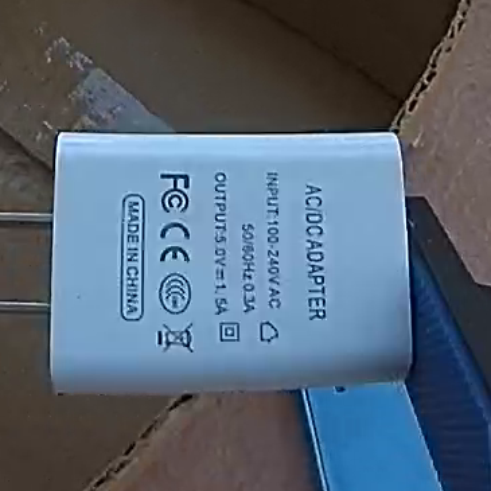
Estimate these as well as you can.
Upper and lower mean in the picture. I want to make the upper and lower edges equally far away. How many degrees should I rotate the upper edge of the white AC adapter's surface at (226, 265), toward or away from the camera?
Turn it toward the camera by 7 degrees.
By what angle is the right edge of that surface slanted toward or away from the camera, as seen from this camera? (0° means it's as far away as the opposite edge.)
Away by 5 degrees.
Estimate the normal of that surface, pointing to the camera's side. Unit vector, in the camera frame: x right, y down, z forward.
x=0.11, y=-0.14, z=-0.98
